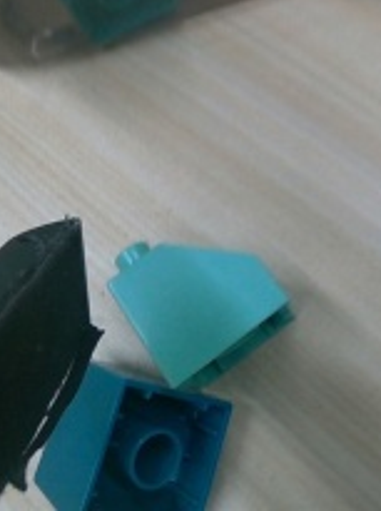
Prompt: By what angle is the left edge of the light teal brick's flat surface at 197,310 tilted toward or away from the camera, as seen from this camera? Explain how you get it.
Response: Normal (right, down, forward): x=-0.23, y=-0.22, z=-0.95
Result: away from the camera by 13 degrees

